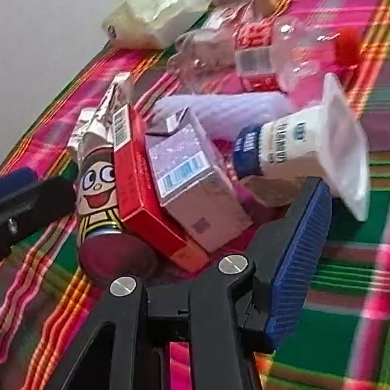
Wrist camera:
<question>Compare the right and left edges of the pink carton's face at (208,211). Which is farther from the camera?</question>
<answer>Right</answer>
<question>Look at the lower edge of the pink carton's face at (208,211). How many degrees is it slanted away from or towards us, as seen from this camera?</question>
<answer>Away by 41°</answer>
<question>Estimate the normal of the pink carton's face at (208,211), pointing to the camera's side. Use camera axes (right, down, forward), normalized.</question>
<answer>(0.15, 0.62, -0.77)</answer>
